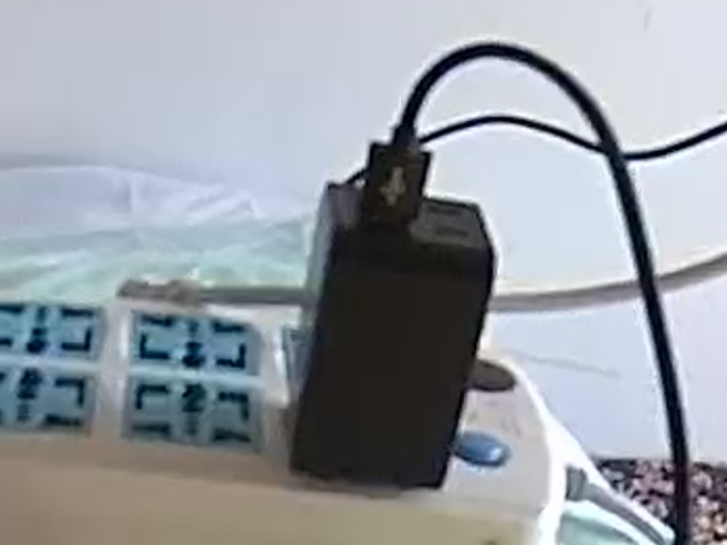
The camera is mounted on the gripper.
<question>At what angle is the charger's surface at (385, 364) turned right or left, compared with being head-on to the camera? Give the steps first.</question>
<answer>Normal (right, down, forward): x=0.04, y=0.40, z=-0.92
Result: 3 degrees right</answer>
